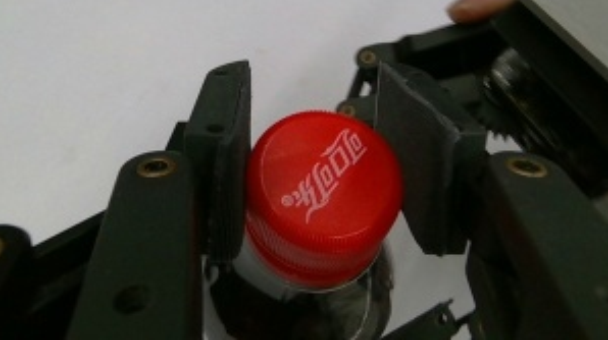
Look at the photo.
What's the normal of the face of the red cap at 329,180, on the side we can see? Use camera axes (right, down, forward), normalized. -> x=0.13, y=-0.41, z=-0.90
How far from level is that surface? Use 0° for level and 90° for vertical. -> 2 degrees
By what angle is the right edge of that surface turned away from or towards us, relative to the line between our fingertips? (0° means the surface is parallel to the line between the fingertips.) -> 5 degrees away
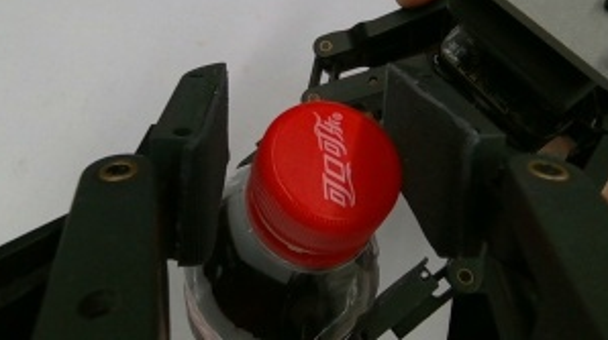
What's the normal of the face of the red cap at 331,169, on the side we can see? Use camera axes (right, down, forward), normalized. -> x=0.26, y=-0.43, z=-0.87
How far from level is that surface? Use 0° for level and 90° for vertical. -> 3 degrees
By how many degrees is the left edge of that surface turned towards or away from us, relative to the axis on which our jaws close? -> 12 degrees towards
